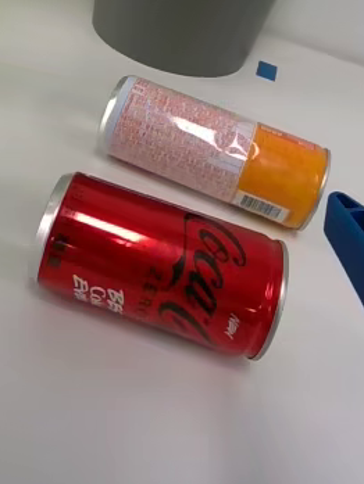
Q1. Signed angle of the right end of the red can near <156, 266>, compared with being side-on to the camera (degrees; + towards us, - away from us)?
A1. -3

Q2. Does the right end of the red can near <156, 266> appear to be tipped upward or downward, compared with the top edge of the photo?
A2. Downward.

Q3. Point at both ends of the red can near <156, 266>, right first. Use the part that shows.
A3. <281, 312> and <40, 222>

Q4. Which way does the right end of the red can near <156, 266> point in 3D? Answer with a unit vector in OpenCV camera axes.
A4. (0.94, 0.32, 0.08)

